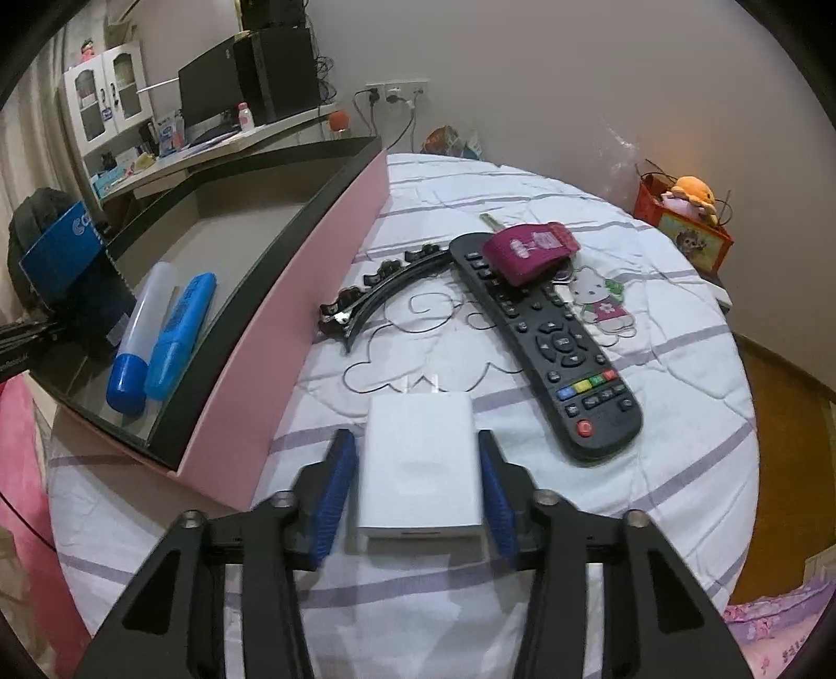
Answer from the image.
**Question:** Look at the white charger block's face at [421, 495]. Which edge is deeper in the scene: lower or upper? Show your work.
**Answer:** Normal (right, down, forward): [-0.03, -0.69, -0.72]
Result: The upper edge

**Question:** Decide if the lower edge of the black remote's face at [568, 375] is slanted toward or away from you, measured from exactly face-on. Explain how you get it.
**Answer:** Normal (right, down, forward): [-0.03, -0.64, -0.77]
Result: Toward me

